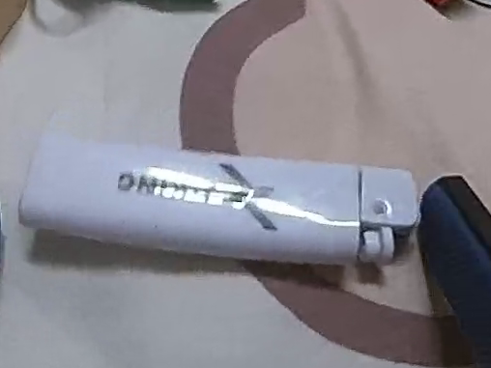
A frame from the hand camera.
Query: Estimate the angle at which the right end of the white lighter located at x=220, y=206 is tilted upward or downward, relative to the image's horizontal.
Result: down by 7 degrees
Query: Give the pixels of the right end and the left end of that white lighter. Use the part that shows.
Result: x=418, y=223 and x=23, y=175
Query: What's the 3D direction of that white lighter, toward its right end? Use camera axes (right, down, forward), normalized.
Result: x=0.99, y=0.12, z=0.01
